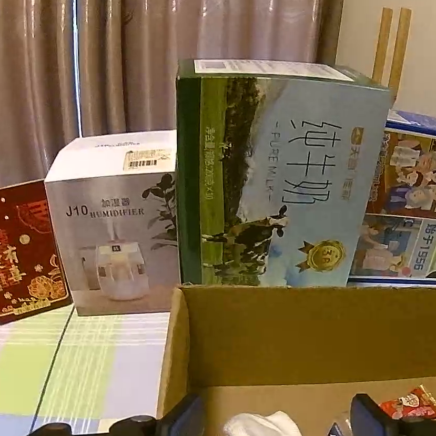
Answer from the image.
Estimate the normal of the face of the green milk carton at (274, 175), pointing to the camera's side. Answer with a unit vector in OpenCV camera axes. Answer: x=0.09, y=0.51, z=-0.86
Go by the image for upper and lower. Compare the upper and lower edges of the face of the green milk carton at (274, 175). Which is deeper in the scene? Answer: Lower
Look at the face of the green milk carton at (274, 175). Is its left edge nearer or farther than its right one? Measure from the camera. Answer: Nearer
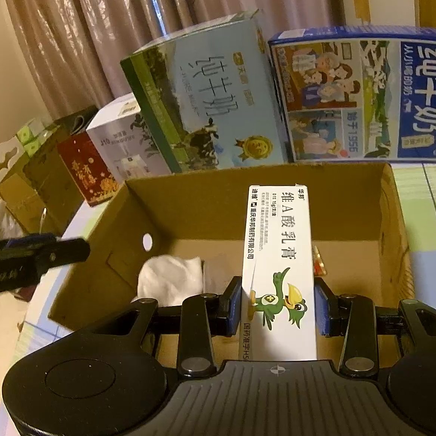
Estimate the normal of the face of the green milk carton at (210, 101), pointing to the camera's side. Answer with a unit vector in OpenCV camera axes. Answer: x=-0.17, y=0.76, z=-0.63
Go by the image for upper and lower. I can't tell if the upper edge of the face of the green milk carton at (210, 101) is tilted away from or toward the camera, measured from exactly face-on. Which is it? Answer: Toward
